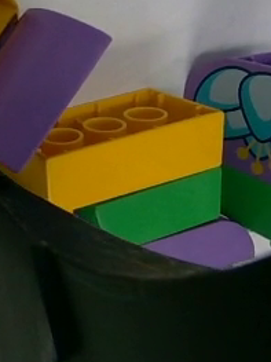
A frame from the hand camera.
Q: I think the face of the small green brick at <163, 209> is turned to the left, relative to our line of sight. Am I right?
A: no
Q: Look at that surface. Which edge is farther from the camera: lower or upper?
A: the lower edge
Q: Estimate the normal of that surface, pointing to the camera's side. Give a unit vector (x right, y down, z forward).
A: [0.63, 0.38, -0.68]
